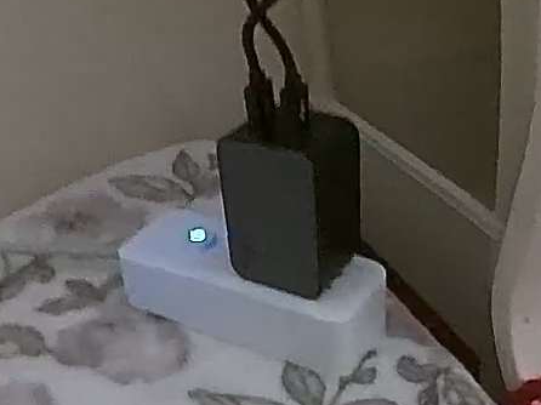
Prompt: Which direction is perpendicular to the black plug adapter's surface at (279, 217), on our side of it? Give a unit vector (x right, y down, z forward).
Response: [-0.47, 0.46, -0.76]

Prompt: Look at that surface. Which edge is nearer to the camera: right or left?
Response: The right edge.

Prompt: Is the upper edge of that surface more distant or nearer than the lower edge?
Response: Nearer.

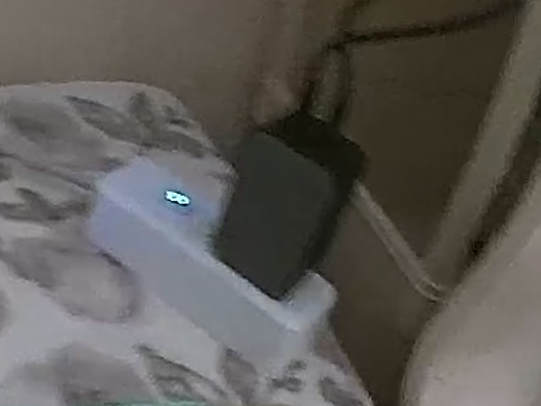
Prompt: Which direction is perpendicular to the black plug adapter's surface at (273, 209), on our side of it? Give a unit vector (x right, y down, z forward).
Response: [-0.41, 0.34, -0.85]

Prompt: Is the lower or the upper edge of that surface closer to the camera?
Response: The upper edge.

